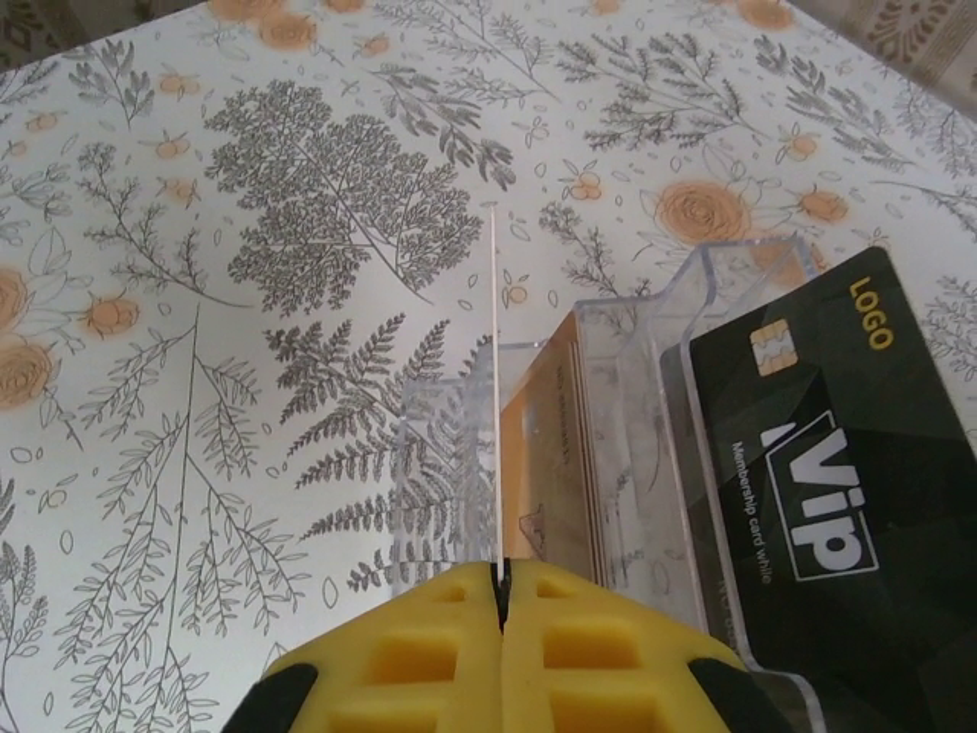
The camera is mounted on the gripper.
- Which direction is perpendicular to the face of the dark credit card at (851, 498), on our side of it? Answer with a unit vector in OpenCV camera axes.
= (-0.81, -0.26, -0.53)
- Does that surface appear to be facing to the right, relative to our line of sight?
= no
